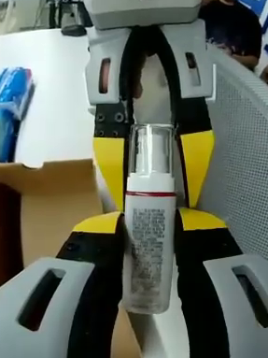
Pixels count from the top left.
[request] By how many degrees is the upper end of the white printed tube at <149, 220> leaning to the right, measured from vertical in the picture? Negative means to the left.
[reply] 2
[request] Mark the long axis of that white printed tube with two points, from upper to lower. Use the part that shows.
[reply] <152, 124> and <145, 313>
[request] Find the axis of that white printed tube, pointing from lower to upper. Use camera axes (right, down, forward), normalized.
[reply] (0.04, -1.00, 0.06)
